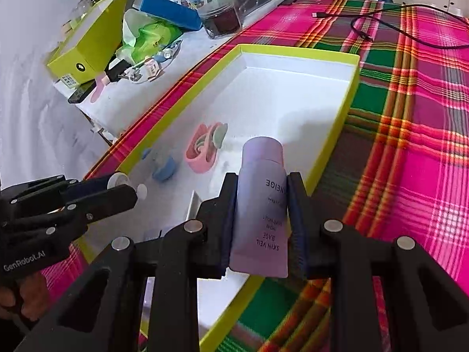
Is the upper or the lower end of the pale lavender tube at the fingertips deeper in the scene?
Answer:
The upper end.
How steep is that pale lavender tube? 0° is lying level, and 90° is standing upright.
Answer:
4°.
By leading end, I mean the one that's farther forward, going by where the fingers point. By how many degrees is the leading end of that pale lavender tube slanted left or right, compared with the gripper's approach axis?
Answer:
Right by 1°.
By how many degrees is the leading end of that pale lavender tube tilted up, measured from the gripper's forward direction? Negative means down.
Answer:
33
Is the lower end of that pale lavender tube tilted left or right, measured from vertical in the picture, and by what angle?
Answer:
Left by 1°.
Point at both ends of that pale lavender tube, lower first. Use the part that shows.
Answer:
[259, 277] and [261, 136]
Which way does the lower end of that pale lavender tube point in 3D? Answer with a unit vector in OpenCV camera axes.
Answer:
(-0.08, 0.88, -0.47)
